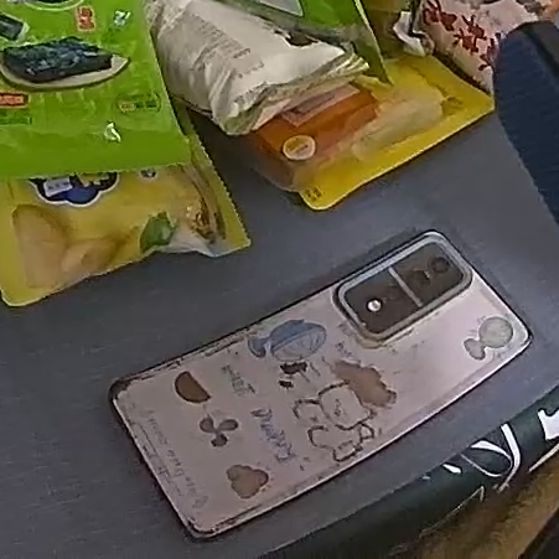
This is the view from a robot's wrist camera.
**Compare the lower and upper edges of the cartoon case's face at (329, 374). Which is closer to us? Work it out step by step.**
Normal (right, down, forward): (0.14, -0.44, -0.89)
Result: The lower edge

